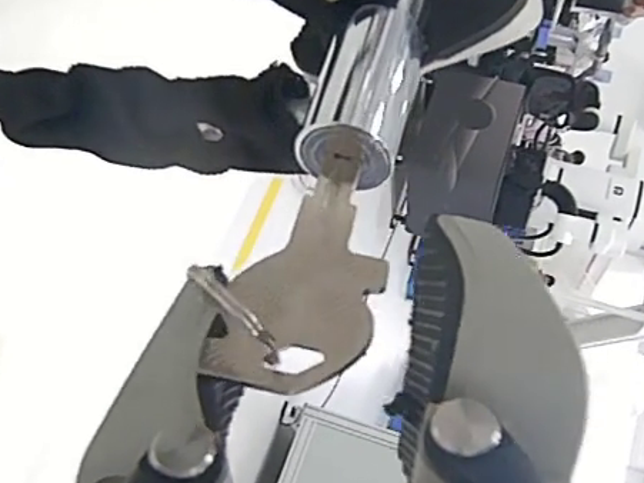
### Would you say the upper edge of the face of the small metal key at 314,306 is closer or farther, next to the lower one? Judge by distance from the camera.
Farther

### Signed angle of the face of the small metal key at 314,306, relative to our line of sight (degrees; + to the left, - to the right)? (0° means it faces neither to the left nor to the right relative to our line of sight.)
-1

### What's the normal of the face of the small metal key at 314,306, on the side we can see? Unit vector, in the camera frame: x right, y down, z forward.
[0.02, -0.62, -0.79]

